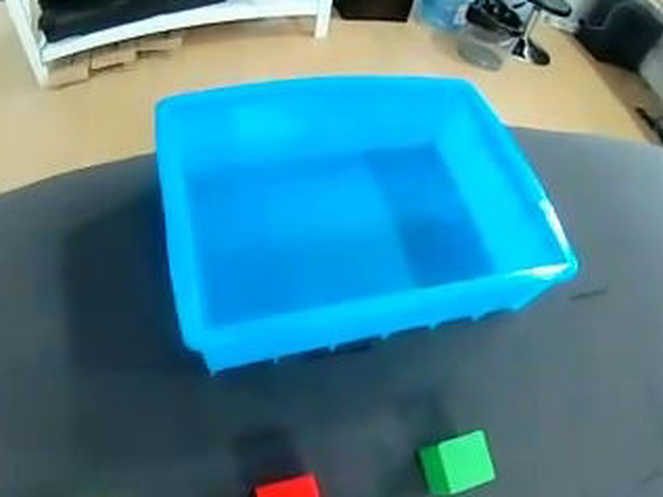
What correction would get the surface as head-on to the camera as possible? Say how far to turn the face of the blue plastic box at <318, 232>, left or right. turn it 10° left
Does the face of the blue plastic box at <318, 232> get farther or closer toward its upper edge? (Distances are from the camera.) farther
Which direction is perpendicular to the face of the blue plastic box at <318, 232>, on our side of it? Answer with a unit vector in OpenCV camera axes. [0.18, -0.48, -0.86]
